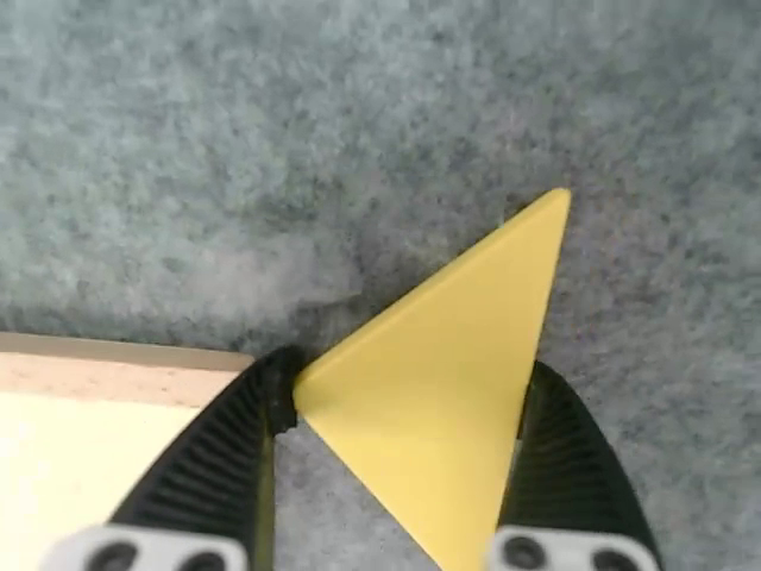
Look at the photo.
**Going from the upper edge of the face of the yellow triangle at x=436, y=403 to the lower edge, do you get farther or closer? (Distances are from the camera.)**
Farther

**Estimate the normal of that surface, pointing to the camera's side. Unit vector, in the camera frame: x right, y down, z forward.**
(0.02, 0.37, -0.93)

